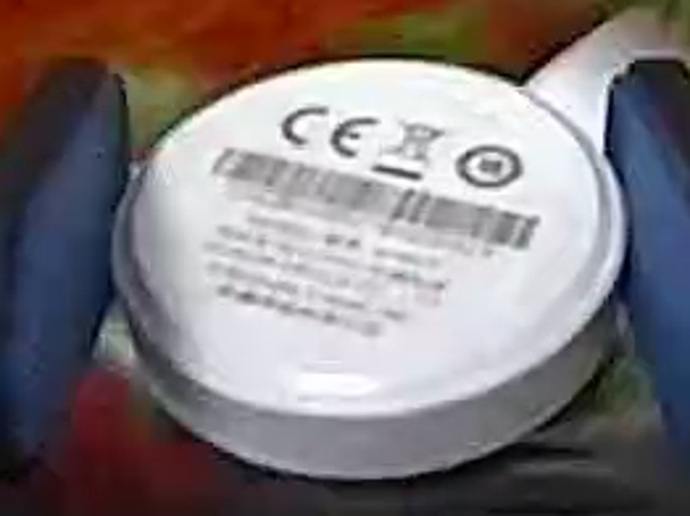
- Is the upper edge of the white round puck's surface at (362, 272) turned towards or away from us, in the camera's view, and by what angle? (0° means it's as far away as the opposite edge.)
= Away by 35°
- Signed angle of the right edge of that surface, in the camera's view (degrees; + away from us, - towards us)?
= -7
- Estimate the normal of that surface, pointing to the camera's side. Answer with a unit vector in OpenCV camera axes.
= [-0.11, -0.57, -0.81]
